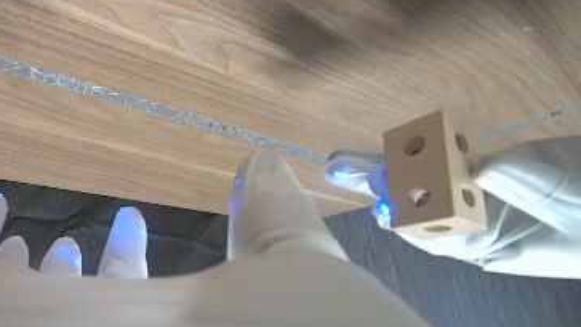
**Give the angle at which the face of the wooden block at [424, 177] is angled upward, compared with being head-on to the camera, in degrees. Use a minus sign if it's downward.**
14

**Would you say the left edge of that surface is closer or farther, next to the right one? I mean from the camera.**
Farther

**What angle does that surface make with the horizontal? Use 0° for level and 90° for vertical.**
85 deg

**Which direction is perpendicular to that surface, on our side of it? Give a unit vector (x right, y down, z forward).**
(-0.61, -0.24, -0.75)

